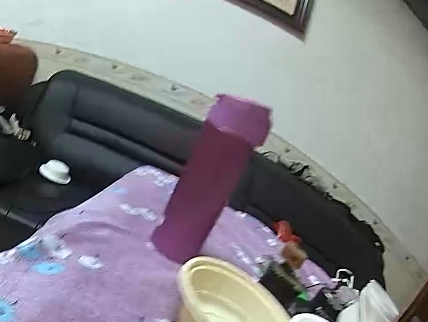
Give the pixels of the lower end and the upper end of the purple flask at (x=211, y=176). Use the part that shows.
(x=166, y=256) and (x=251, y=97)
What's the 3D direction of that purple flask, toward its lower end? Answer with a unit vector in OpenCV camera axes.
(-0.49, 0.86, 0.13)
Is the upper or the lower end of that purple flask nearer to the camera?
the upper end
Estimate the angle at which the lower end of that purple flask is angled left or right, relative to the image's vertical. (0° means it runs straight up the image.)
28 deg left
